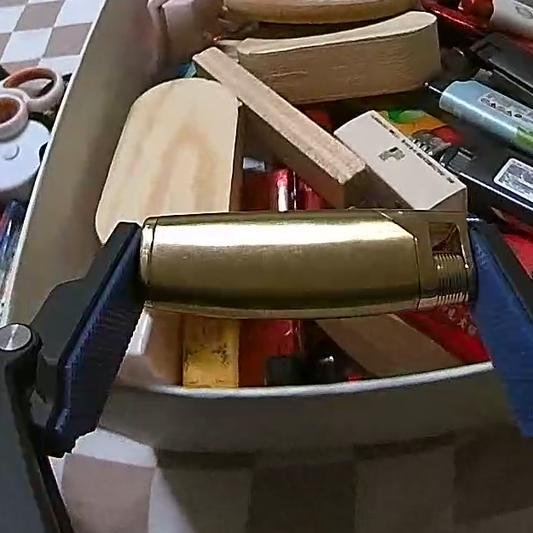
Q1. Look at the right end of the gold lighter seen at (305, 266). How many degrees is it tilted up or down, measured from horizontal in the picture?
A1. Up by 1 degree.

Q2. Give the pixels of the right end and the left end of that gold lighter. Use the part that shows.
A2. (471, 257) and (139, 265)

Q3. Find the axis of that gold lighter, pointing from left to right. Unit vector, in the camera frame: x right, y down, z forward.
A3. x=1.00, y=-0.01, z=-0.09

